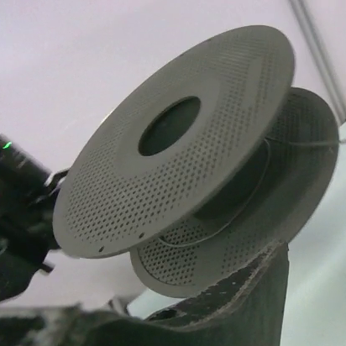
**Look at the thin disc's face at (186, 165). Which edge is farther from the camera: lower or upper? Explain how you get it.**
Normal (right, down, forward): x=-0.70, y=-0.55, z=-0.46
Result: Upper

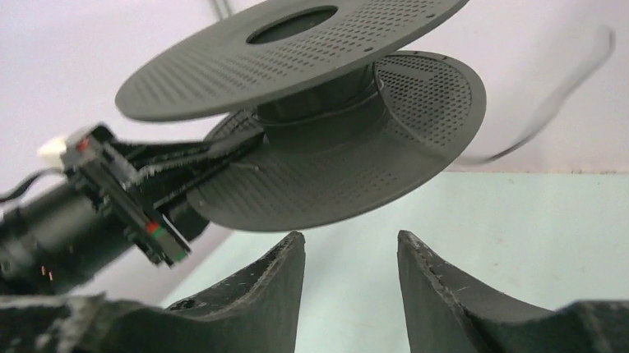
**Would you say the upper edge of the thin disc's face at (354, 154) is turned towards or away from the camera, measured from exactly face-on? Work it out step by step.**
Normal (right, down, forward): x=-0.33, y=-0.75, z=-0.57
Result: Away

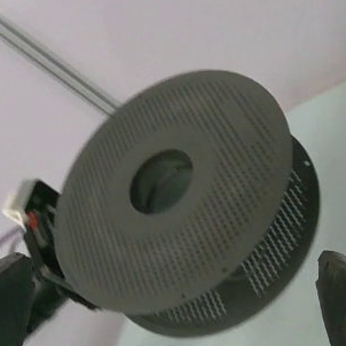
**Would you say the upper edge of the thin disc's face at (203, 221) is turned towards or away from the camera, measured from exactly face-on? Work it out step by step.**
Normal (right, down, forward): x=-0.52, y=-0.47, z=-0.72
Result: Away

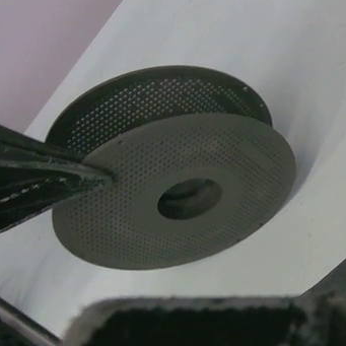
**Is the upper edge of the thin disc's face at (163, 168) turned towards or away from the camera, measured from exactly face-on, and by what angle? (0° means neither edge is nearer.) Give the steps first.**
Normal (right, down, forward): x=0.25, y=0.69, z=-0.68
Result: 45° towards

